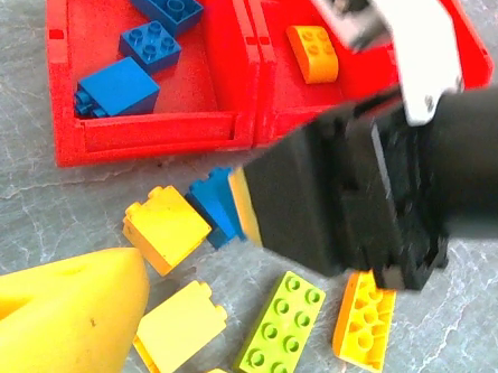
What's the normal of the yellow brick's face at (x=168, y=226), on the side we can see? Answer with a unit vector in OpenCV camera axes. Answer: [0.27, -0.37, -0.89]
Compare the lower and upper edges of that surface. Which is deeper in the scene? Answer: upper
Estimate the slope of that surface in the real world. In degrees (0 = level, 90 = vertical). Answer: 1 degree
